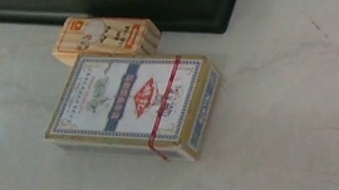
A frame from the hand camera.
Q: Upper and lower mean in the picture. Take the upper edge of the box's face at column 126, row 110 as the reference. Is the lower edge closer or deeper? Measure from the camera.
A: Closer.
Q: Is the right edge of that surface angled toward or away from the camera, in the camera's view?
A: Toward.
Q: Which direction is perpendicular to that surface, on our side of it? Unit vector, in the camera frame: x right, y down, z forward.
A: [-0.49, -0.51, -0.71]
